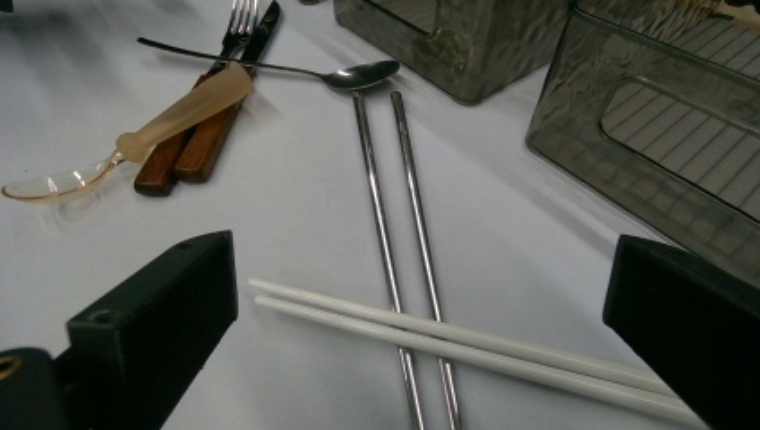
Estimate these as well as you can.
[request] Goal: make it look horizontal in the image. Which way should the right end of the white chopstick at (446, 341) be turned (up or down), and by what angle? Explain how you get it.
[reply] Ends: right (703, 407); left (246, 290)
Result: Turn it up by 14 degrees.
